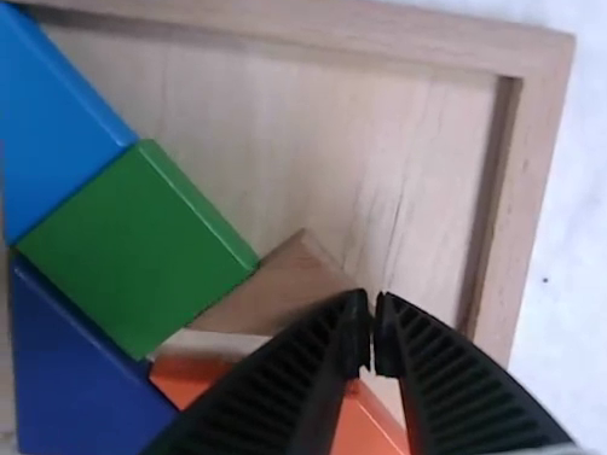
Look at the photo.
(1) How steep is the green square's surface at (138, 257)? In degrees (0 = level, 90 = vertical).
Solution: 3 degrees.
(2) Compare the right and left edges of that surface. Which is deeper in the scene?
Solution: The left edge.
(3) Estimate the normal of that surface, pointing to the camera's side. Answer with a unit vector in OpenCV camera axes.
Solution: x=-0.12, y=0.27, z=-0.95
